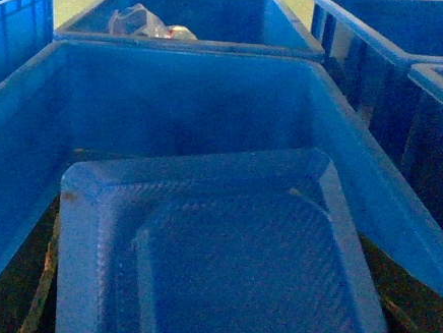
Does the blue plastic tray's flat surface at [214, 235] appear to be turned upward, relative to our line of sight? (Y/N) Y
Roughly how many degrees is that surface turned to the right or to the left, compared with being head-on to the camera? 10 deg to the right.
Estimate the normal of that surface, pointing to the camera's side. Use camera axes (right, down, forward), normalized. (0.18, -0.32, -0.93)
